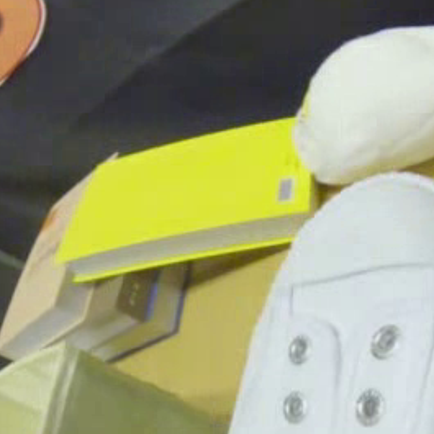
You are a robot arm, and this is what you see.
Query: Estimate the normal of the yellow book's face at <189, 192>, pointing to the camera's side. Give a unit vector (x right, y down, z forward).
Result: (-0.38, -0.66, -0.65)
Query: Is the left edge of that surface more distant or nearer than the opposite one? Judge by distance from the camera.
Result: More distant
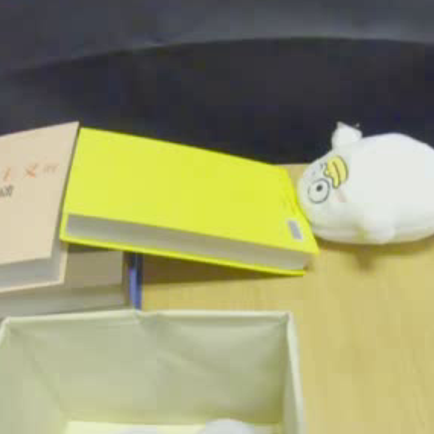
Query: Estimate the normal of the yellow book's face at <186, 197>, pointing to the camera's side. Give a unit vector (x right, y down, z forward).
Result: (0.32, -0.73, -0.61)
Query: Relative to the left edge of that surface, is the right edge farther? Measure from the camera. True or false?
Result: True
